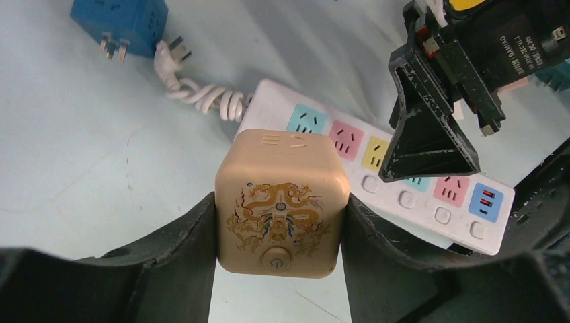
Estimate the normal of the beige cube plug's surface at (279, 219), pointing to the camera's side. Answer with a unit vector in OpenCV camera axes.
x=-0.02, y=0.29, z=-0.96

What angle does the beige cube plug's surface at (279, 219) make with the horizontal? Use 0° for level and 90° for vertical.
24 degrees

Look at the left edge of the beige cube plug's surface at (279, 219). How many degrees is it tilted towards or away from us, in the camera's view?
Away by 3 degrees

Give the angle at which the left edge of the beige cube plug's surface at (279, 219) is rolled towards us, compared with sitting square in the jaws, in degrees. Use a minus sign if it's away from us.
-1

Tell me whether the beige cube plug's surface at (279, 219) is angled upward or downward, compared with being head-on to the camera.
Down

